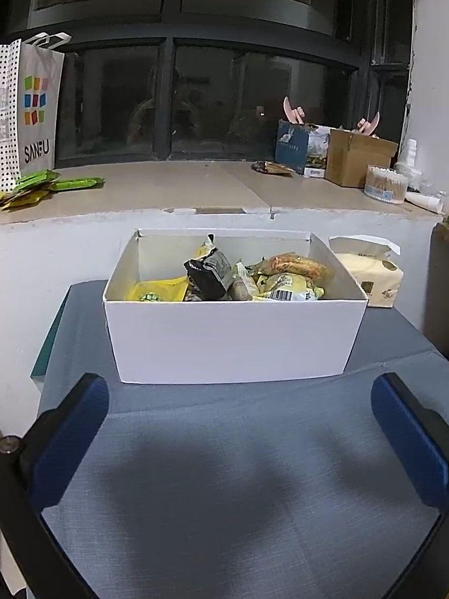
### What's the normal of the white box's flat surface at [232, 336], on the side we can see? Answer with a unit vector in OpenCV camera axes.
[0.08, 0.56, -0.83]

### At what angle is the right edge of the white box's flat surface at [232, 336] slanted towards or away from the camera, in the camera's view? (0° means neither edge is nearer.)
7 degrees away

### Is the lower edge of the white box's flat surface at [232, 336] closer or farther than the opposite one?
farther

